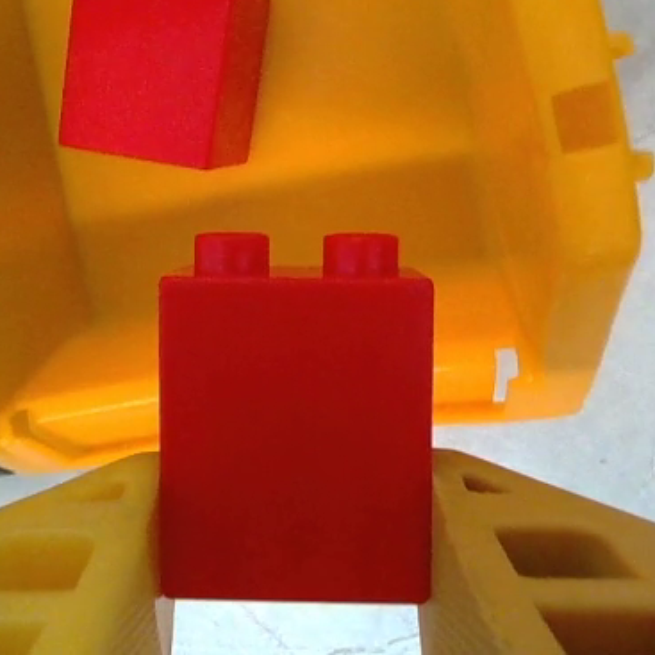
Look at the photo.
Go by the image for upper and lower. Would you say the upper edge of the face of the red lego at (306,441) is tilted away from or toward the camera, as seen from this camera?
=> toward the camera
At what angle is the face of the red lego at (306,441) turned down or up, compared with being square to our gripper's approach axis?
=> up by 25 degrees
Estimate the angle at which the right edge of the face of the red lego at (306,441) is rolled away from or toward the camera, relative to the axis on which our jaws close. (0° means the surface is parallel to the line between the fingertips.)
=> toward the camera by 2 degrees
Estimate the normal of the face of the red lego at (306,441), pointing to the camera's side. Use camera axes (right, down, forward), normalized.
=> [0.02, 0.16, -0.99]
